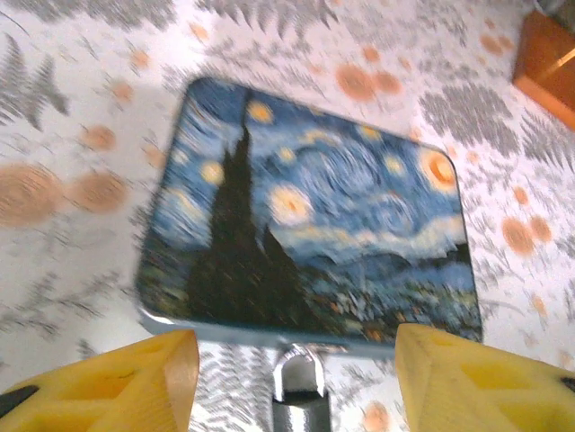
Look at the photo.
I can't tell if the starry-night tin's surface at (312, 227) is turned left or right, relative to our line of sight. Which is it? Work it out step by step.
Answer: Normal (right, down, forward): (0.35, -0.40, -0.85)
Result: Right
